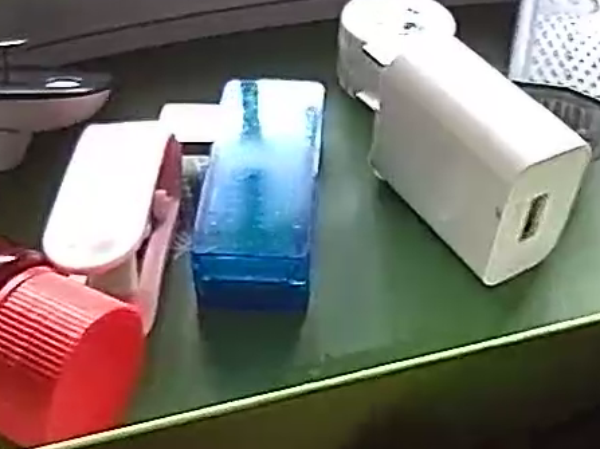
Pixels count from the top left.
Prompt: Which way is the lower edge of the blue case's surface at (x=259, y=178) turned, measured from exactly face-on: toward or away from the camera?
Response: Toward the camera.

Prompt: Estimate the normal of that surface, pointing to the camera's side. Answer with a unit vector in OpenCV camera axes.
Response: (0.03, -0.66, -0.75)

